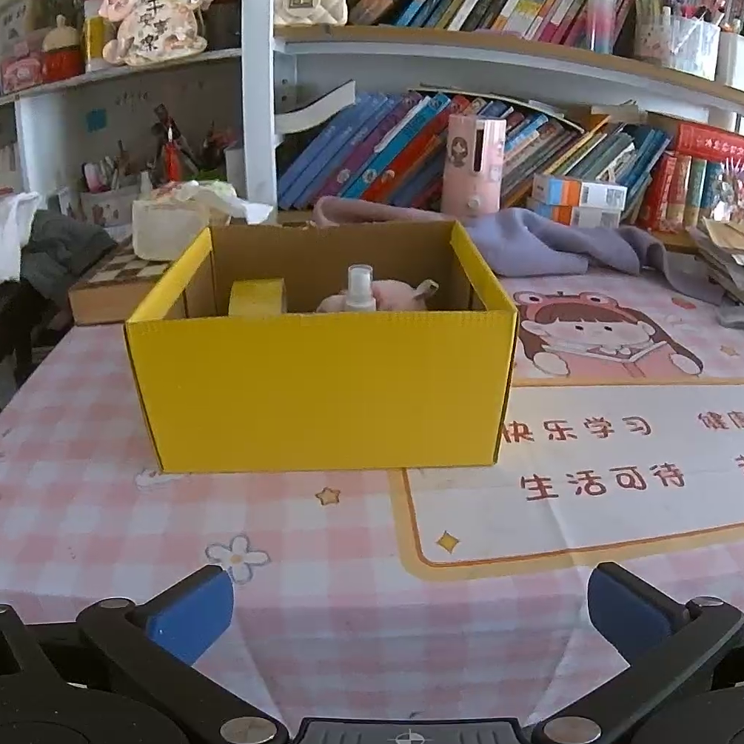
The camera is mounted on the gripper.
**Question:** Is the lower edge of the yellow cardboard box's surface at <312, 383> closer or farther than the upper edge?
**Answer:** Farther

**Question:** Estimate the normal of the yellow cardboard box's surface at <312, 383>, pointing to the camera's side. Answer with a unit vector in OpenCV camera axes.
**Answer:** x=0.04, y=0.52, z=-0.85

